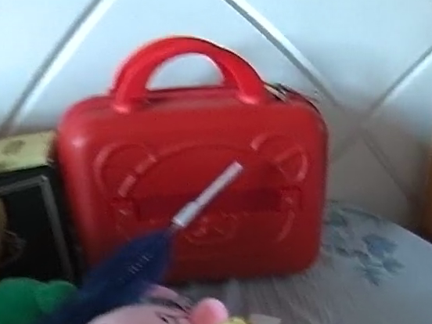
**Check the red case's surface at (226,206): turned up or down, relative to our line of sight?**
down

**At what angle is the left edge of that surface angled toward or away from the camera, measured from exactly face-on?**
13 deg toward the camera

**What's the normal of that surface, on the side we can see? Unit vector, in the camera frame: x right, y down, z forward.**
(0.19, 0.33, -0.93)

